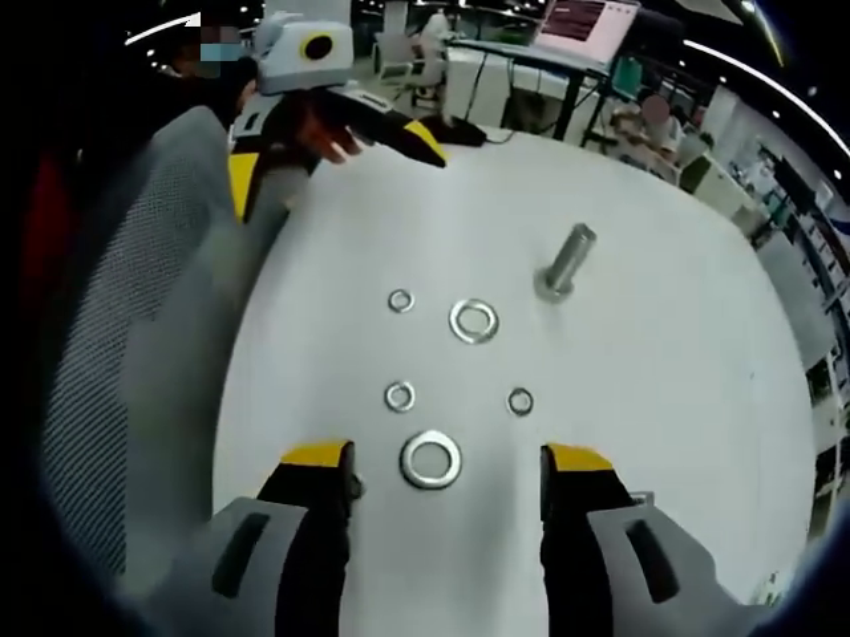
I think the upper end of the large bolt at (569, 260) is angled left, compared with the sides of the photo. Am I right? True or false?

False

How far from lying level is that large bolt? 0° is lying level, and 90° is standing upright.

87°

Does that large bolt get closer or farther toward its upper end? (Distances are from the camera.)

Closer

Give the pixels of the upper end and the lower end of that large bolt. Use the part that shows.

(587, 225) and (549, 295)

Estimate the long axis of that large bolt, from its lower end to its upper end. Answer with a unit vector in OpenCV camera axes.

x=0.03, y=-0.56, z=-0.83

